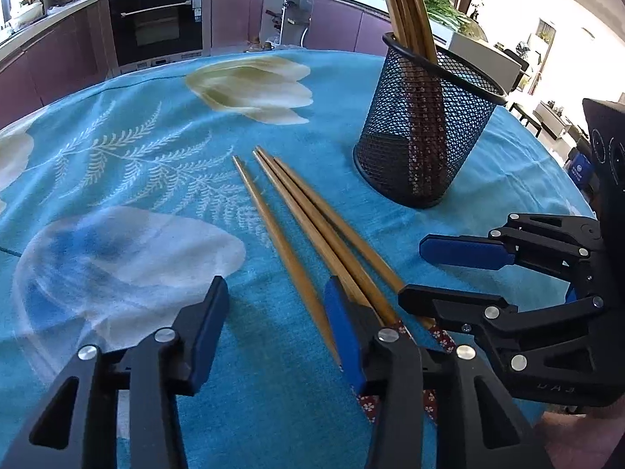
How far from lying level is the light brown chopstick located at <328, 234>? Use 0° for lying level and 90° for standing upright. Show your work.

Ends: upper <257, 146>; lower <396, 324>
Axis, lower to upper (right, down, forward): [-0.55, -0.73, 0.40]
Up: [0.20, -0.54, -0.82]
Result: 2 degrees

